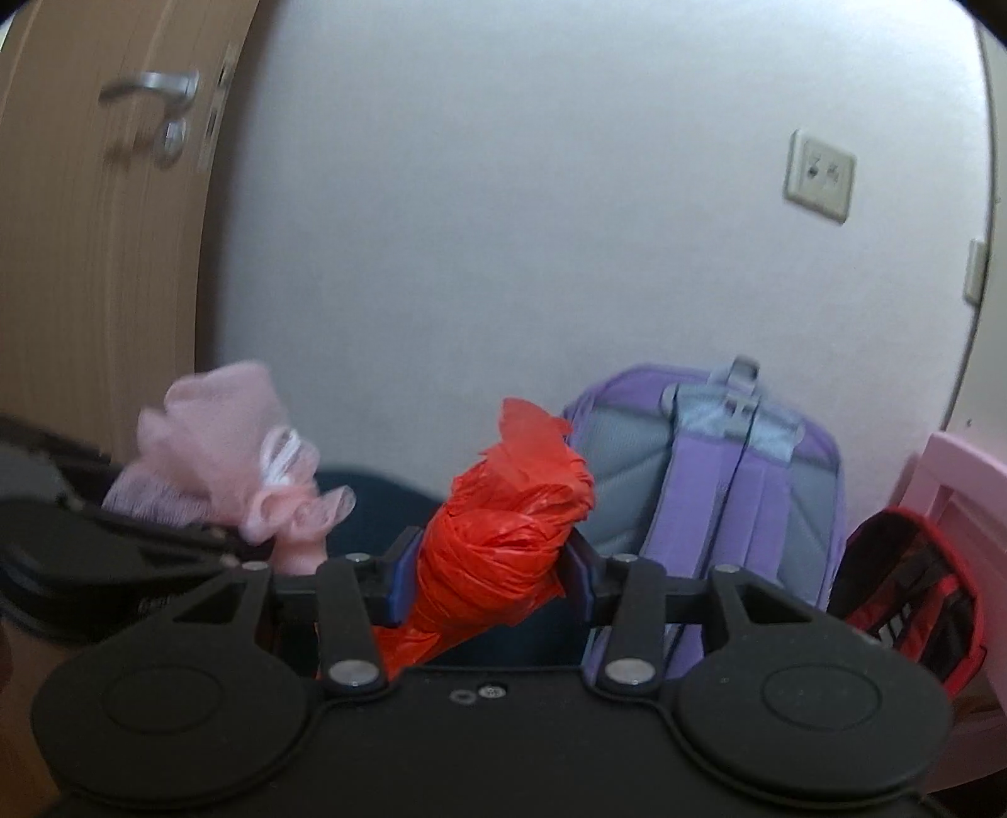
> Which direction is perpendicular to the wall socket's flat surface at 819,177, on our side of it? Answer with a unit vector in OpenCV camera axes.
x=-0.24, y=0.29, z=-0.93
